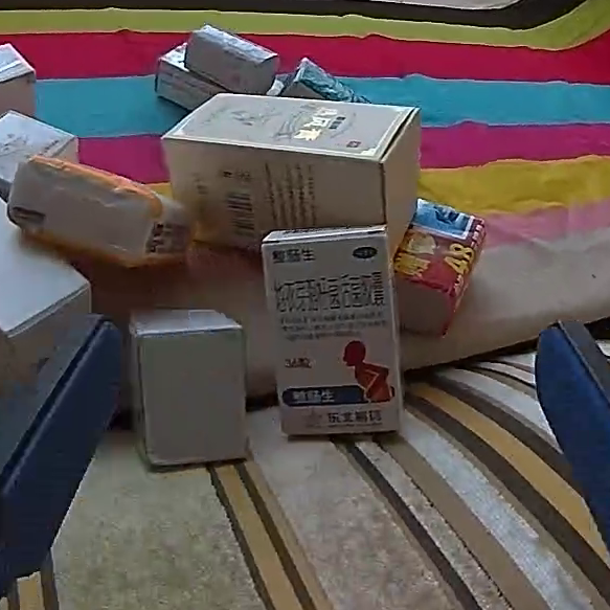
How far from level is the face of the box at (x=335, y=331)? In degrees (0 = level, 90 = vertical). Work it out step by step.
Normal (right, down, forward): (-0.10, 0.21, -0.97)
Up: (0.19, -0.66, -0.73)
Result: 57°

